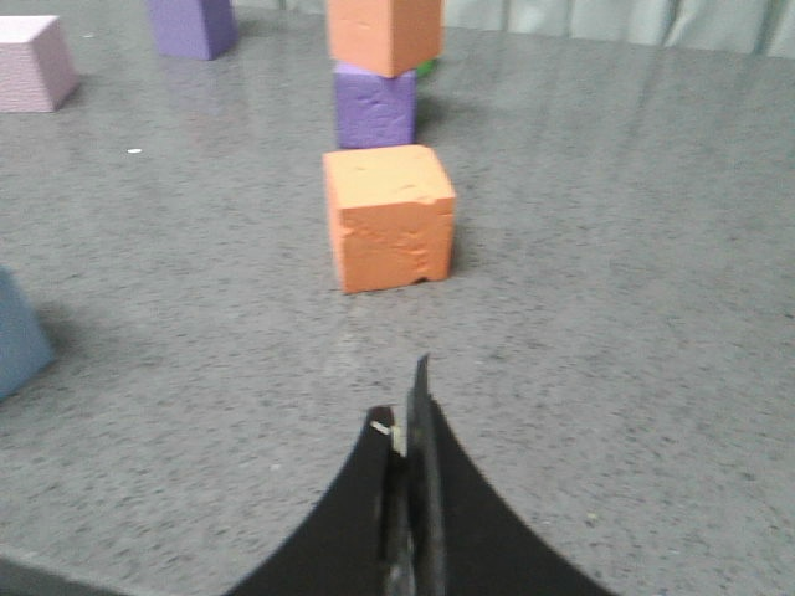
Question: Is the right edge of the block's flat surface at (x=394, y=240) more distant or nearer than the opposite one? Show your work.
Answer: Normal (right, down, forward): x=0.23, y=0.65, z=-0.72
Result: More distant

